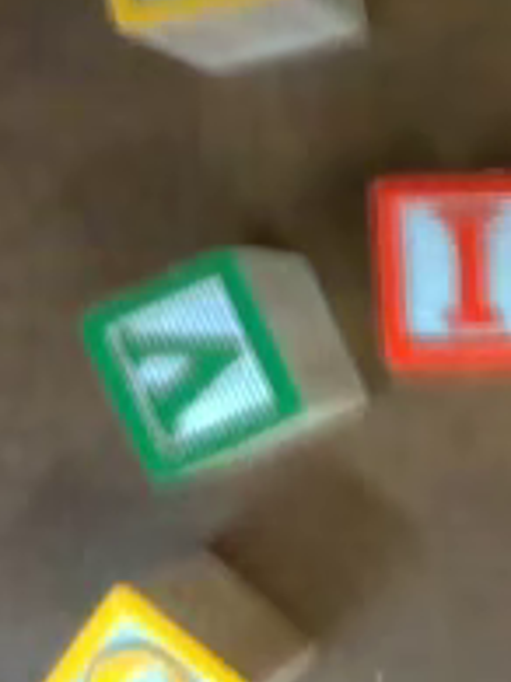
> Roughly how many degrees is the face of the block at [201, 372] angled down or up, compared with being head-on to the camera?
down by 2 degrees
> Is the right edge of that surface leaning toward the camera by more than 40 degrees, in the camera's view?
no
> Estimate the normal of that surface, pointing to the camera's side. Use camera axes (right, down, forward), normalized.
x=-0.41, y=0.01, z=-0.91
